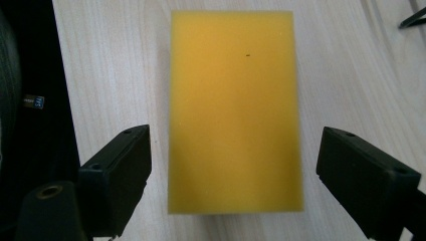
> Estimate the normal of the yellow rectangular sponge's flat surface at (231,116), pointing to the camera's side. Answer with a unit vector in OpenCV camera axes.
(0.02, -0.12, -0.99)
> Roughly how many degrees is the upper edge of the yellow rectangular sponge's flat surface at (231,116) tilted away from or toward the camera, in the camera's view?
Away by 8 degrees
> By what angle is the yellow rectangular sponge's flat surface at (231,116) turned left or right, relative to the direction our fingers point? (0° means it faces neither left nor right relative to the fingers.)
Right by 1 degree
